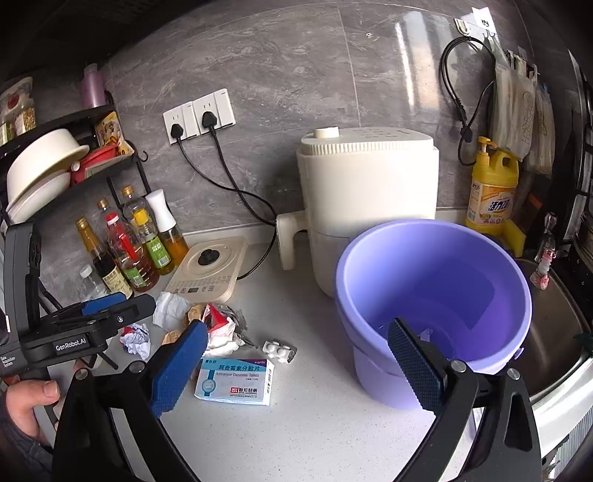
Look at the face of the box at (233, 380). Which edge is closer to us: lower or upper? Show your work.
Normal (right, down, forward): x=-0.17, y=-0.83, z=-0.53
Result: lower
